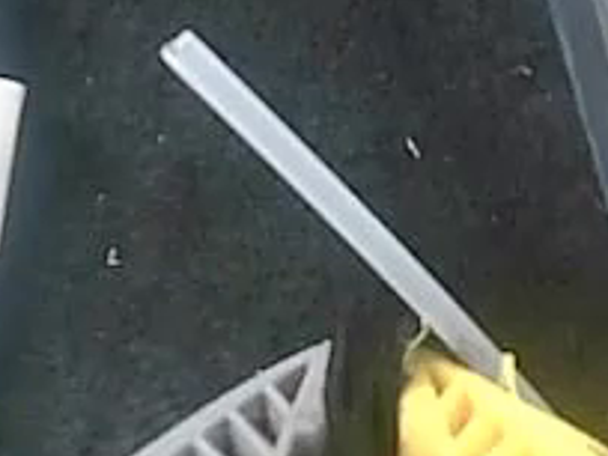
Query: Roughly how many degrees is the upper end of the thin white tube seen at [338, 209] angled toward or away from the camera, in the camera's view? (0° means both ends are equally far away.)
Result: away from the camera by 12 degrees
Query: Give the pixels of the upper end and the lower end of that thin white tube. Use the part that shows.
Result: [171, 40] and [501, 374]
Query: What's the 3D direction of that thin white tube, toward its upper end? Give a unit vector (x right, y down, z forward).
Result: [-0.68, -0.70, 0.21]
